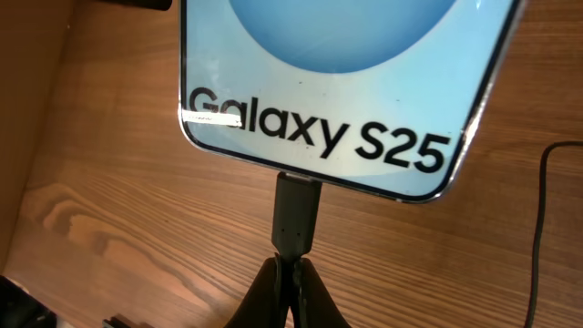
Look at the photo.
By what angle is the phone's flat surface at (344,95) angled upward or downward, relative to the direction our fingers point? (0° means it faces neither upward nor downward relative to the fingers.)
8 degrees up
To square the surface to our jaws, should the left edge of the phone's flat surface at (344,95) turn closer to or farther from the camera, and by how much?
Turn it 17 degrees closer to the camera
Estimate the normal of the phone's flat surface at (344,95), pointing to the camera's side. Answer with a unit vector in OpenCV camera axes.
(-0.30, 0.27, -0.91)
